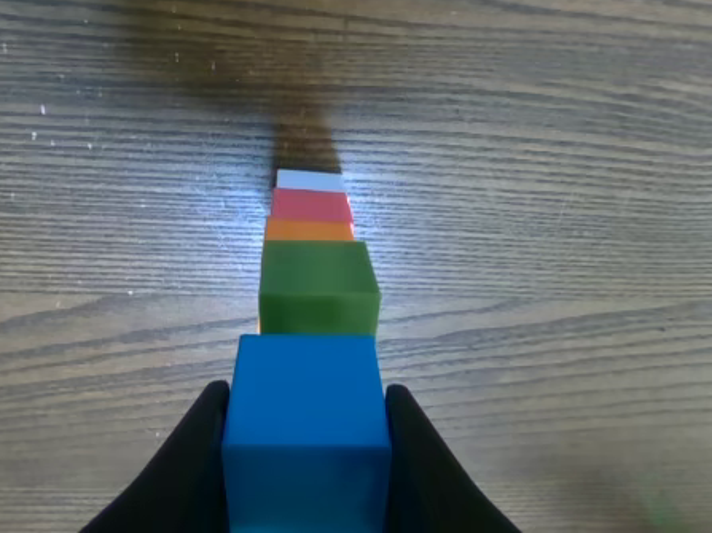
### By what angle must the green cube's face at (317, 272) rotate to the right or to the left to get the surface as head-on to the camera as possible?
Turn it to the left by 1 deg

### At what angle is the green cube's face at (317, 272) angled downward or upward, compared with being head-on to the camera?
Upward by 58 deg

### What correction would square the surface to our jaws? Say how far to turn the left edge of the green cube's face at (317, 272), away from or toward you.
Turn it toward me by 1 deg

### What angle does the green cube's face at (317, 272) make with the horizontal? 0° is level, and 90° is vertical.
86 deg

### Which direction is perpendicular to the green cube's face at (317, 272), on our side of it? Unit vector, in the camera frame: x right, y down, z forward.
x=0.05, y=-0.86, z=-0.51

